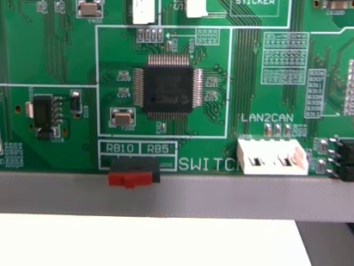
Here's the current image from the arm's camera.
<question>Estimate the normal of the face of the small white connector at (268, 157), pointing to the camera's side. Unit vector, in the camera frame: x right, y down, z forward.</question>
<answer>x=0.08, y=-0.50, z=-0.86</answer>
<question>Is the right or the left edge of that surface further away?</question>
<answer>Right</answer>
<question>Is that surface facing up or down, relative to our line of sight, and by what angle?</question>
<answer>Up by 28 degrees</answer>
